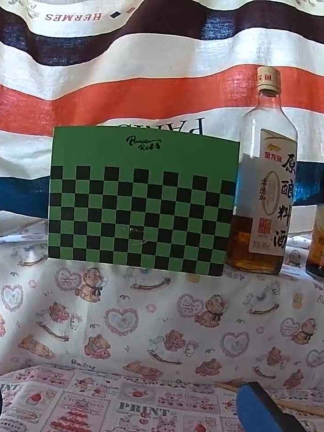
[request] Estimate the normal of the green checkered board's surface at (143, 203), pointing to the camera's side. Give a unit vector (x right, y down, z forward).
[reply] [0.03, 0.10, -0.99]
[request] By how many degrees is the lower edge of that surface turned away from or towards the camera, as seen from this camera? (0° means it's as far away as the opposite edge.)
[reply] 3° away
